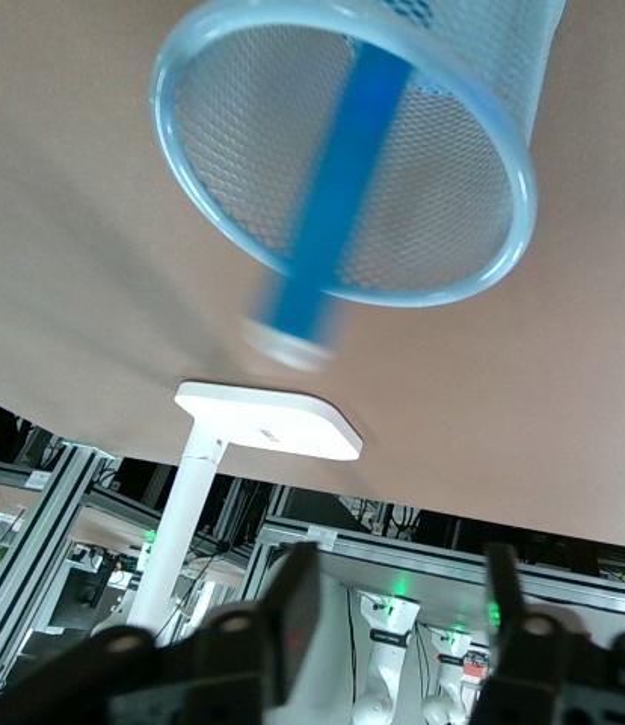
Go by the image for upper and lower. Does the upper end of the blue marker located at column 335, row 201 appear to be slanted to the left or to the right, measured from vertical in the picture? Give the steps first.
Ends: upper column 387, row 53; lower column 287, row 337
Result: Right
